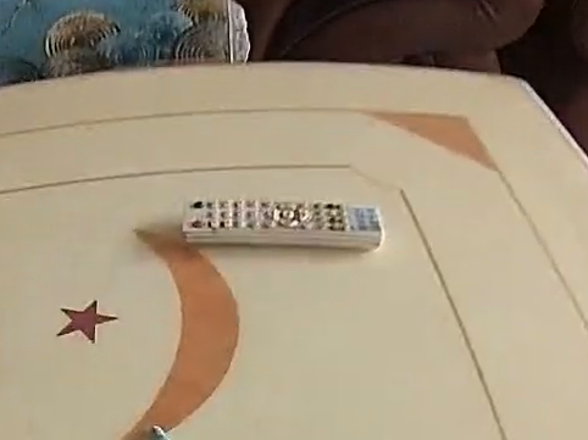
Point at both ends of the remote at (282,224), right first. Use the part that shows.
(383,231) and (181,221)
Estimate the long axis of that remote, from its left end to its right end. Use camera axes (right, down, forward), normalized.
[1.00, 0.04, 0.07]
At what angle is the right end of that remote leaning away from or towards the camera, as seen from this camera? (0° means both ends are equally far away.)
3° away.
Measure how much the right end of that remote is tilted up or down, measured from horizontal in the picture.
3° down.
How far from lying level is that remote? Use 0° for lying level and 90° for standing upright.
0°.
